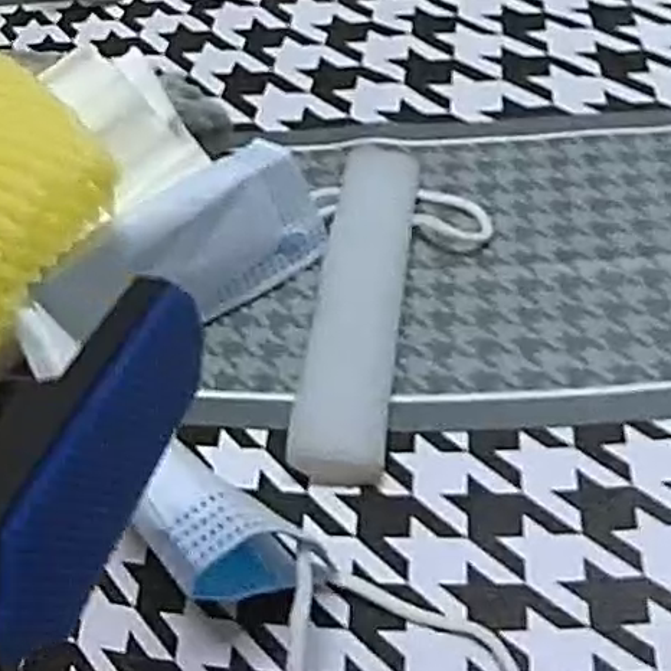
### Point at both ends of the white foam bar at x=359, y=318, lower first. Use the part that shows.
x=333, y=487 and x=388, y=147

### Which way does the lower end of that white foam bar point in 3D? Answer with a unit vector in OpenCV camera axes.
x=-0.15, y=0.78, z=-0.60

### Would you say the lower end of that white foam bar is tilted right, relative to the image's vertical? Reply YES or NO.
NO

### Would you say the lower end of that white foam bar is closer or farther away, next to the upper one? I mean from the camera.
Closer

